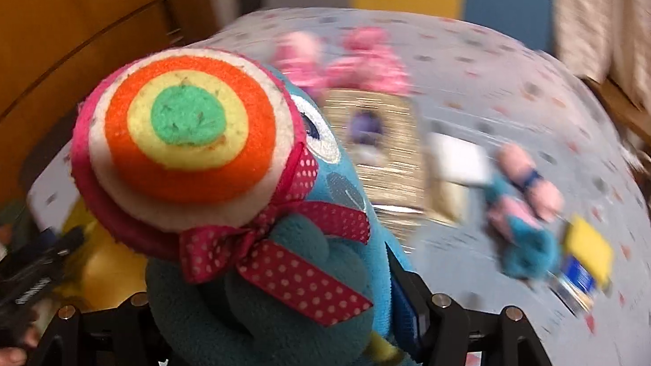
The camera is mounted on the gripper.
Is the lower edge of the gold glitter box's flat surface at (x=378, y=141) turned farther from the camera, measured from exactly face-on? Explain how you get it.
Normal (right, down, forward): (0.03, -0.59, -0.80)
Result: no
